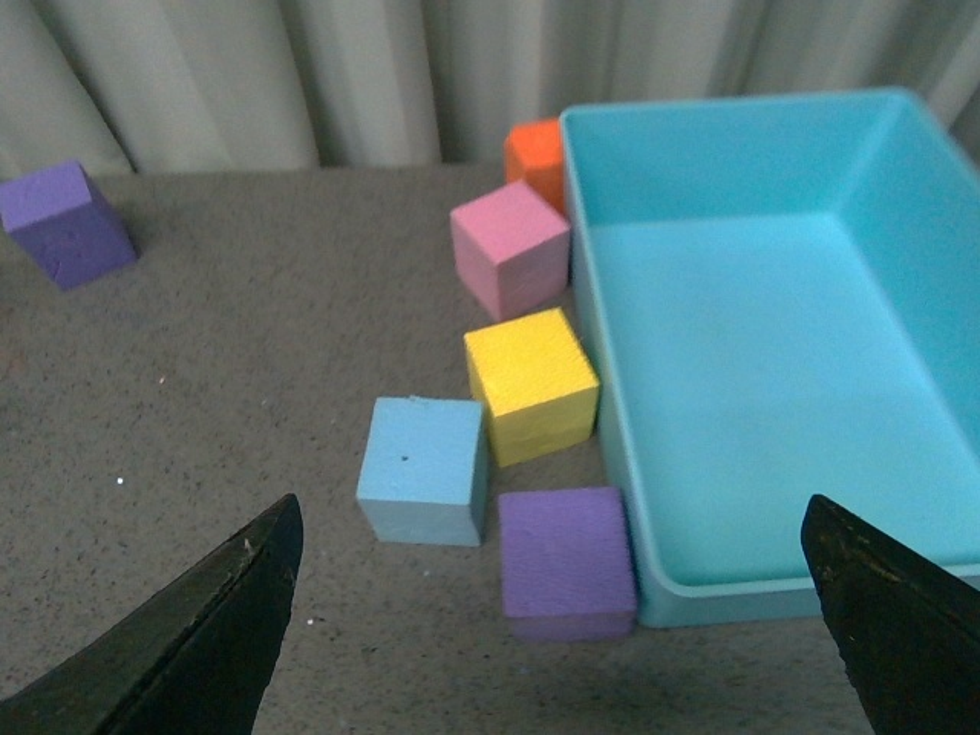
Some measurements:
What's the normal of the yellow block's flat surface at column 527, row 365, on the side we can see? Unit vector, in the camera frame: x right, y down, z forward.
x=-0.07, y=-0.56, z=-0.83
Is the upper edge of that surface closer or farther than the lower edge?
Farther
